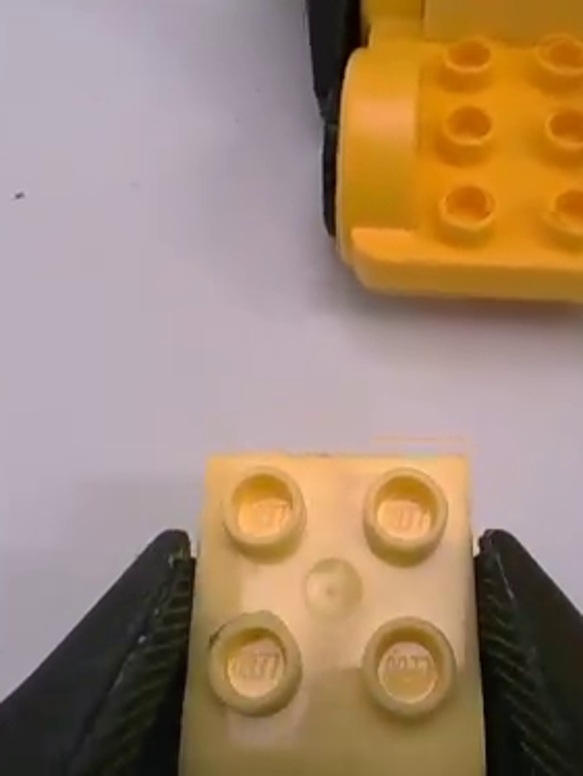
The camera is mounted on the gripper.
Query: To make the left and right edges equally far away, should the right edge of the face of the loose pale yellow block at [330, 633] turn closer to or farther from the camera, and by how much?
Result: Turn it 5 degrees farther from the camera
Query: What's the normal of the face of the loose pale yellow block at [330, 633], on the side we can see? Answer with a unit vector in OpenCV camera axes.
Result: [-0.13, -0.40, -0.91]
